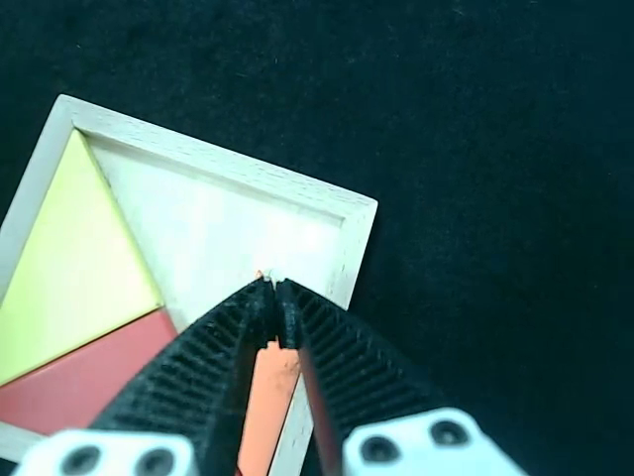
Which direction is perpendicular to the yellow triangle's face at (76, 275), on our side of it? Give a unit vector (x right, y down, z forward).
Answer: x=0.11, y=-0.14, z=-0.98
